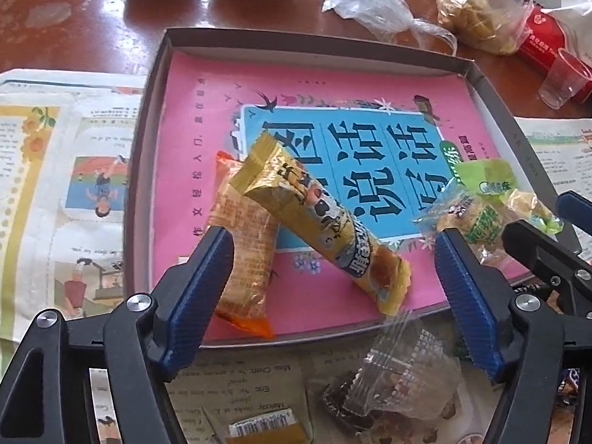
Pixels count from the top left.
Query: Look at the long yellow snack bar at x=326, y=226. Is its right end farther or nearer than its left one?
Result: farther
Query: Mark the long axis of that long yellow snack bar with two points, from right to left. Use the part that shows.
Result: x=410, y=298 and x=245, y=149
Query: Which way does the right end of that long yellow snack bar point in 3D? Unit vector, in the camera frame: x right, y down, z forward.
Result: x=0.72, y=0.66, z=0.21
